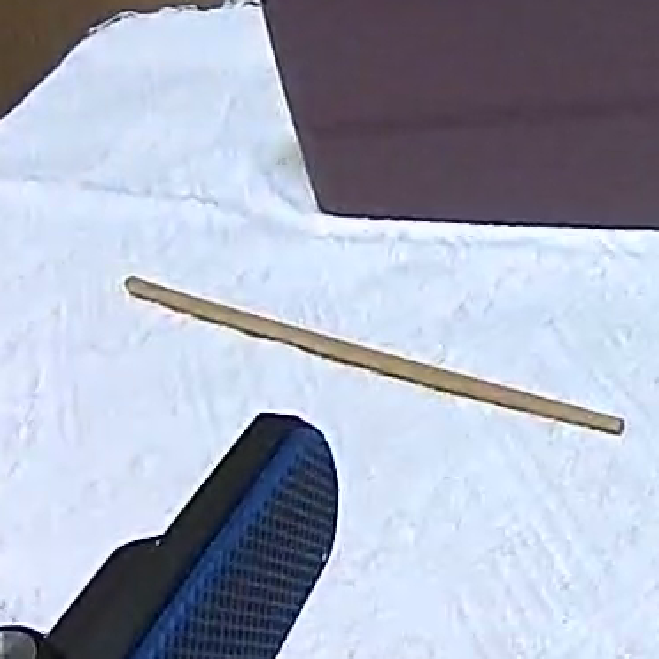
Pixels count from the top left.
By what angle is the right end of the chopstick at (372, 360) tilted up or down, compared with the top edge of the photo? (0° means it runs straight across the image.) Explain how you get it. Ends: right (624, 425); left (124, 281)
Result: 16 deg down.
